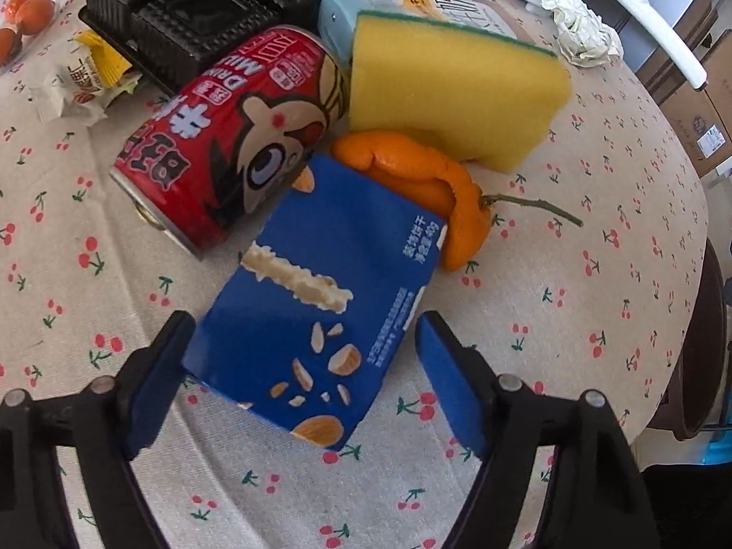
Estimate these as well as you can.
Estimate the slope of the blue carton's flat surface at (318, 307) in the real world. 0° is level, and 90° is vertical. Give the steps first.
Normal (right, down, forward): (0.25, -0.21, -0.94)
Up: (0.23, -0.20, -0.95)
Result: 1°
